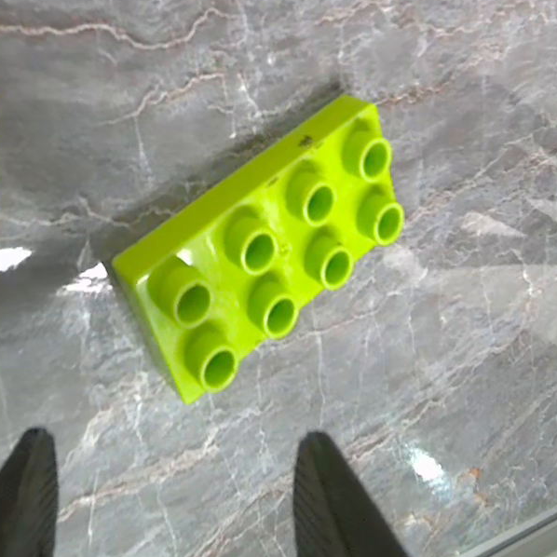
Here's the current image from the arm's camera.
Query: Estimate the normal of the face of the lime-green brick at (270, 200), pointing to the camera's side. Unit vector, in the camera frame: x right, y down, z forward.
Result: (0.63, 0.37, -0.68)
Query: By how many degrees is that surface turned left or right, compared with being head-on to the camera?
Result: Right by 41 deg
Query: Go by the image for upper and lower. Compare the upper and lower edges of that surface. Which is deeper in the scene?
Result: The lower edge
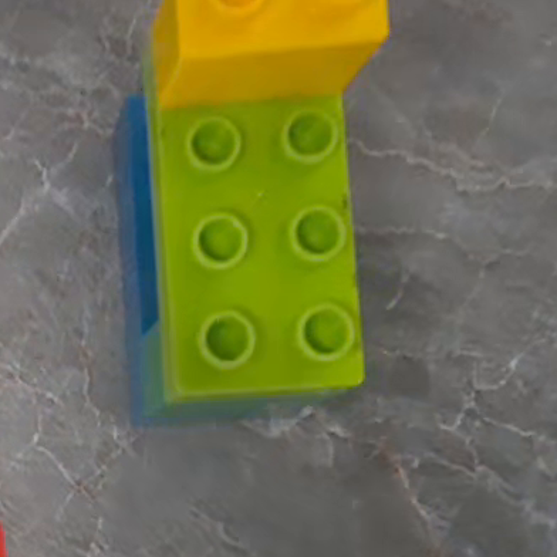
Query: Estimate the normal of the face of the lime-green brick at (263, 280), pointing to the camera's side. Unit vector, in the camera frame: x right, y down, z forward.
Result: (0.29, -0.20, -0.94)
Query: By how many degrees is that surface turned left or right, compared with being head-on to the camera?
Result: Right by 17 deg
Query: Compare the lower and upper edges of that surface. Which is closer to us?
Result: The lower edge
